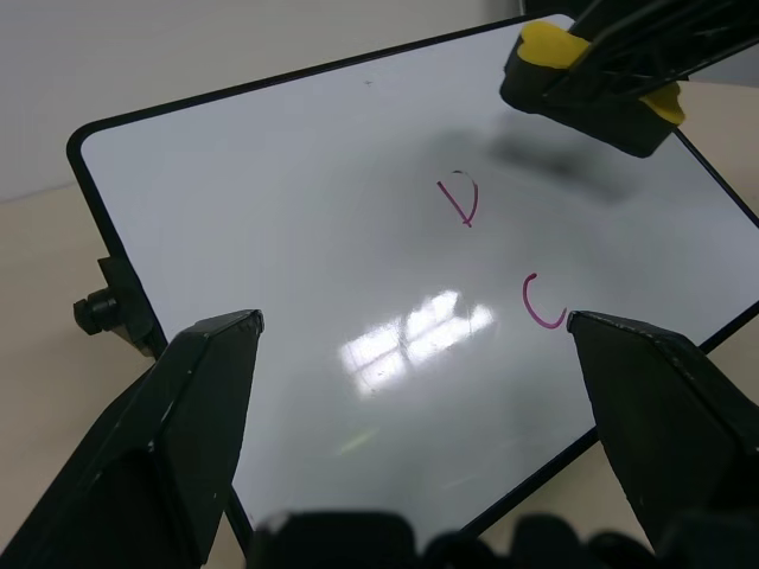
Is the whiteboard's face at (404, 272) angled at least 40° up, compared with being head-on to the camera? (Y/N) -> N
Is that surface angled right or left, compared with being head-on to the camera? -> right
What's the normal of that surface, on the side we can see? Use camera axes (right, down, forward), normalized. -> x=0.19, y=-0.42, z=-0.89
